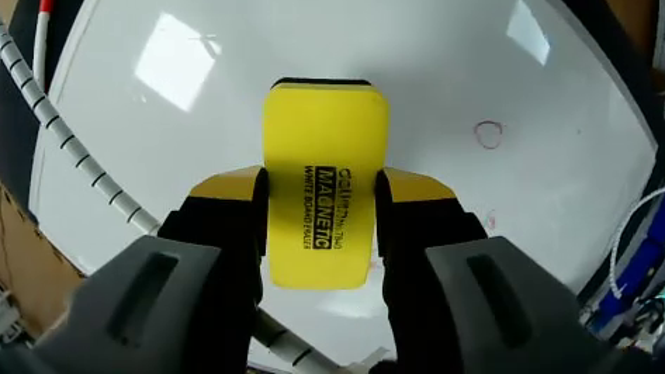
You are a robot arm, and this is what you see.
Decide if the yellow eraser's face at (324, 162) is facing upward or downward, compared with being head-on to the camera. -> downward
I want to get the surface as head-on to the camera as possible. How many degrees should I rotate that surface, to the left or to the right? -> turn it to the left by 2 degrees
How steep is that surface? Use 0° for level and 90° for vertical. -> 1 degree
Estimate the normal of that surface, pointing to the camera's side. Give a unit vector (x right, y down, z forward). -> x=0.07, y=0.42, z=-0.91
